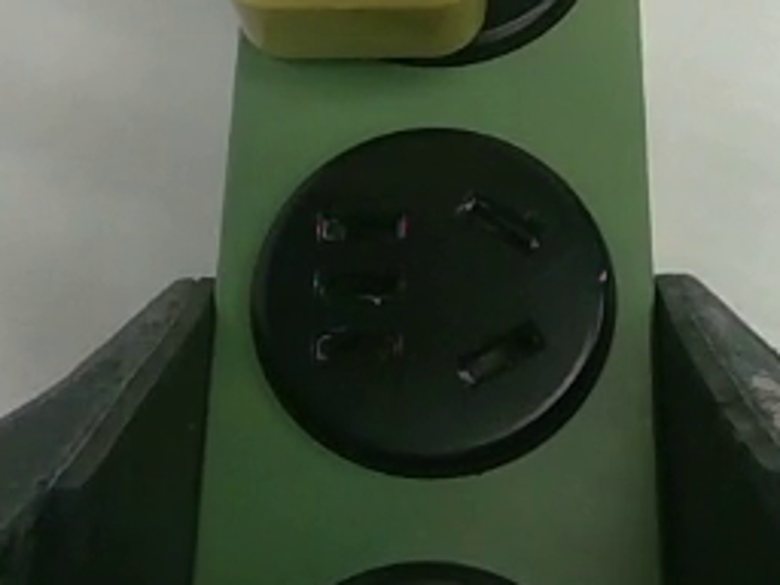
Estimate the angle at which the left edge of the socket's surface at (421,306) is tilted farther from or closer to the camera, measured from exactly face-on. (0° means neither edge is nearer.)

4° farther.

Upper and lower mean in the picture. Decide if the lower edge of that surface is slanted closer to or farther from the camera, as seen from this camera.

Closer.

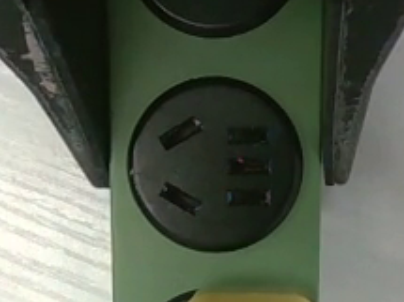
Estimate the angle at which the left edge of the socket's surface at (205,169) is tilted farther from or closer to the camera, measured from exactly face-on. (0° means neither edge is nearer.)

1° farther.

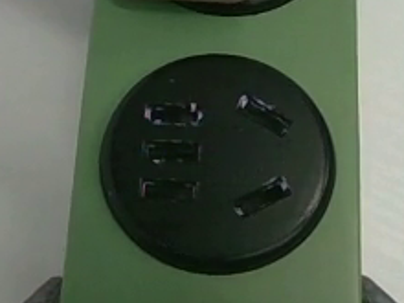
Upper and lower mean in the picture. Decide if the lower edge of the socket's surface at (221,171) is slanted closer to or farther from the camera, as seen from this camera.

Closer.

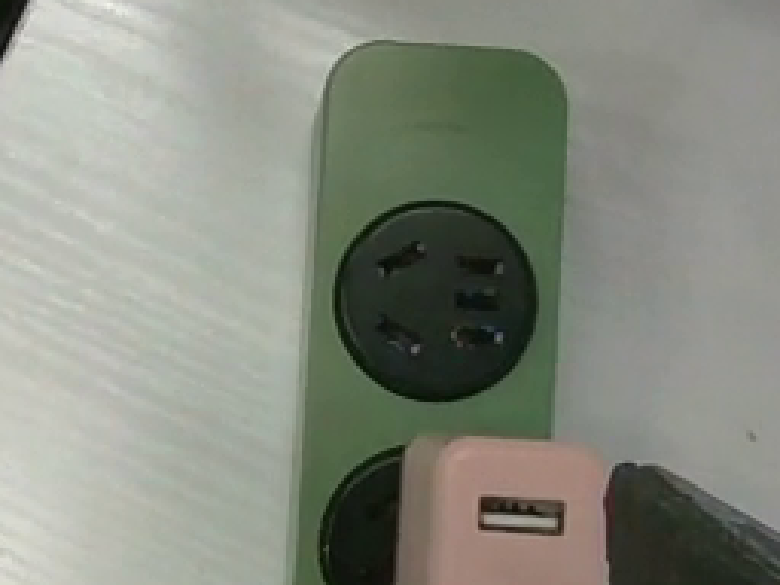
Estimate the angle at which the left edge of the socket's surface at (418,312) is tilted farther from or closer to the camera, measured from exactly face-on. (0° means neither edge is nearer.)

8° closer.

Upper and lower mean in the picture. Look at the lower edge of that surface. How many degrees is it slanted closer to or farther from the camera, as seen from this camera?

6° closer.

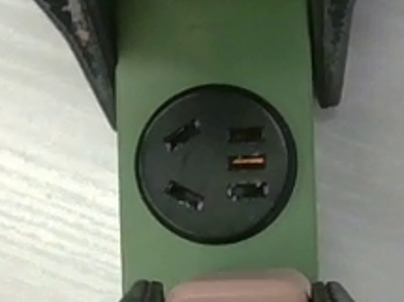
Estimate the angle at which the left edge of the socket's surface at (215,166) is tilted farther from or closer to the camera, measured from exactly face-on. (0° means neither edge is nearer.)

7° farther.

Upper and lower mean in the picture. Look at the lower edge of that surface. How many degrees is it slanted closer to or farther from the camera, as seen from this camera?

1° closer.

